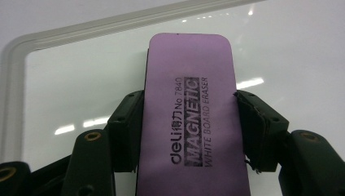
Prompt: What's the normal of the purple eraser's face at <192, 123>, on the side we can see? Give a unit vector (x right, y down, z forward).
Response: x=0.02, y=-0.40, z=-0.92

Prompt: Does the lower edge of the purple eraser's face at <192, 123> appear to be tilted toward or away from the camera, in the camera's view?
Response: toward

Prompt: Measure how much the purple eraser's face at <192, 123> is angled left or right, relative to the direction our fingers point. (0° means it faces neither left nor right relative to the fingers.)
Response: right by 2°

